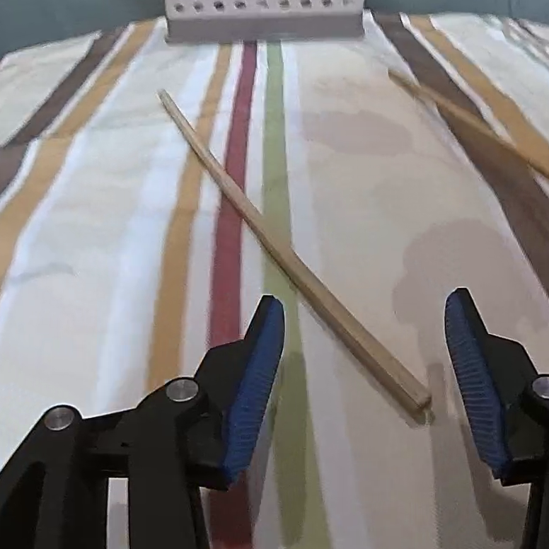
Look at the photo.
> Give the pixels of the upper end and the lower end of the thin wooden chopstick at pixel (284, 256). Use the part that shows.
(157, 91) and (423, 410)
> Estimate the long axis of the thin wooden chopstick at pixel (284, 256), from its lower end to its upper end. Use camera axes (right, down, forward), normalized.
x=-0.51, y=-0.64, z=0.58
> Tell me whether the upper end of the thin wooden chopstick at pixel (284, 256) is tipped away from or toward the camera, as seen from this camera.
Away from the camera.
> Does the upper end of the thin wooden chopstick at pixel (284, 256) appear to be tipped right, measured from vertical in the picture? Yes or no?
No.
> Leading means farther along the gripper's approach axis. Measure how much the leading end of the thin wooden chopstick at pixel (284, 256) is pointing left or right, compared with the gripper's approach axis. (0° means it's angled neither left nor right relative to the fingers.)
Left by 42°.
